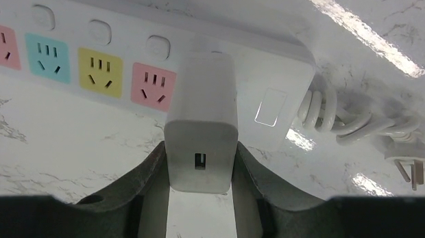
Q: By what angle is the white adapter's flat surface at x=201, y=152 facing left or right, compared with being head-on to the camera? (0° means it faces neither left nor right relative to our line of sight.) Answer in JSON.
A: {"direction": "left", "degrees": 4}
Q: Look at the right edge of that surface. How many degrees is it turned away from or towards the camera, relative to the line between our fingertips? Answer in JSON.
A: {"direction": "towards", "degrees": 3}
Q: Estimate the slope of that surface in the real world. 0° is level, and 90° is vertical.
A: 8°
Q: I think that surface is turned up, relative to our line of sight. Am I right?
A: no
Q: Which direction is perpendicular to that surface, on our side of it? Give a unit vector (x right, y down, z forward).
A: [-0.02, 0.55, -0.83]
